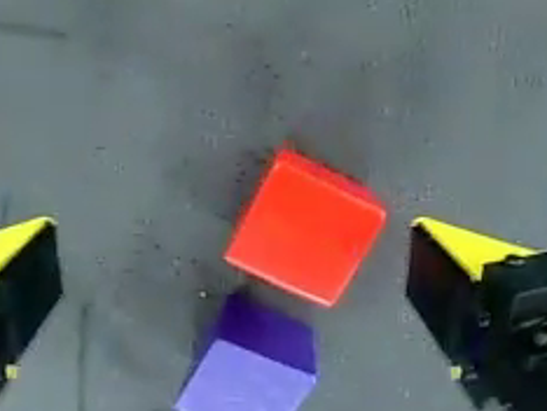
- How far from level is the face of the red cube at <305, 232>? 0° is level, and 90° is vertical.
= 3°
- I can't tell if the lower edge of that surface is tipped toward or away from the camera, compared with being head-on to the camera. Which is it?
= away
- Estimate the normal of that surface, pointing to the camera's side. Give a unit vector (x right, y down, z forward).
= [0.01, 0.21, -0.98]
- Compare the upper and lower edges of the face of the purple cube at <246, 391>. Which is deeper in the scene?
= lower
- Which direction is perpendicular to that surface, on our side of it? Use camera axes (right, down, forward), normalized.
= [-0.01, 0.22, -0.98]
